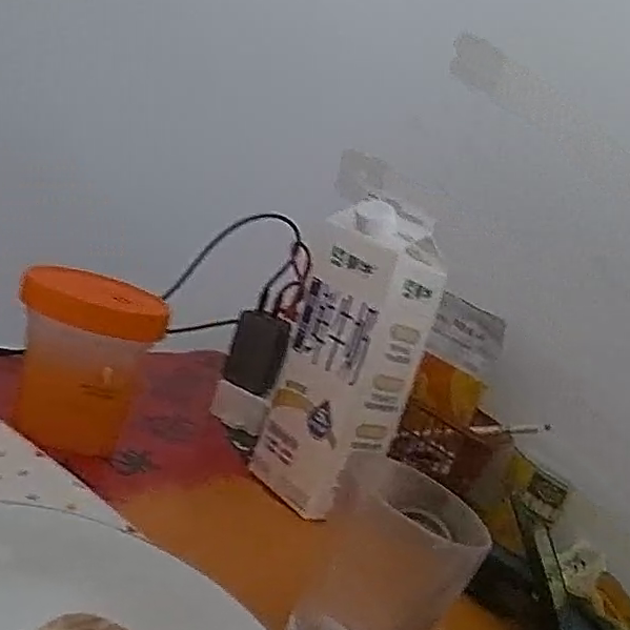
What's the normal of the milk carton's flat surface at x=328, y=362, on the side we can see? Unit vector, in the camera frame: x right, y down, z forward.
x=-0.60, y=-0.11, z=-0.79
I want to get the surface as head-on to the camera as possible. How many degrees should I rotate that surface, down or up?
Turn it 5° down.
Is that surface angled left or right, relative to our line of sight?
Left.
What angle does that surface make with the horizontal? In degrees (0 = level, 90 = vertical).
90°.
